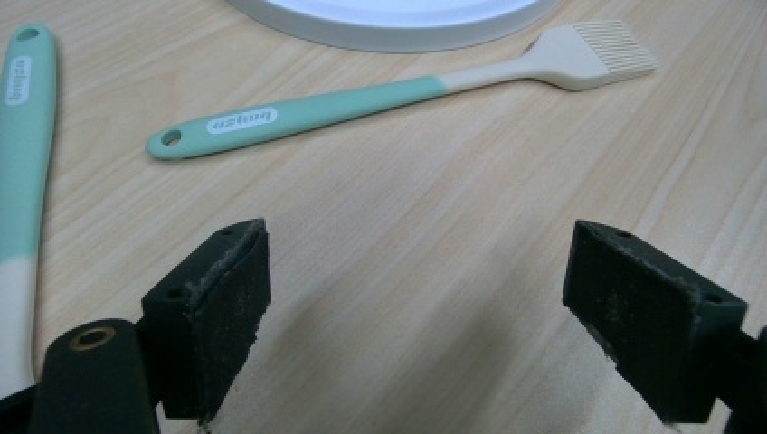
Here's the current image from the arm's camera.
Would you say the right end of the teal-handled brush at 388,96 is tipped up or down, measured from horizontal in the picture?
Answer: up
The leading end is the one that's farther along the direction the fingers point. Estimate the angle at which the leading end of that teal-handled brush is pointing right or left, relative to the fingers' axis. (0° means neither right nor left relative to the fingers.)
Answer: 74° right
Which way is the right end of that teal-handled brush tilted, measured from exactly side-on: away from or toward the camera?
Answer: away
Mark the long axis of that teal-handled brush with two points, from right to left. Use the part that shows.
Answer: 655,39 and 146,149
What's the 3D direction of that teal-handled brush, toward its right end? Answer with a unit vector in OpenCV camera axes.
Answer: x=0.95, y=-0.26, z=0.19
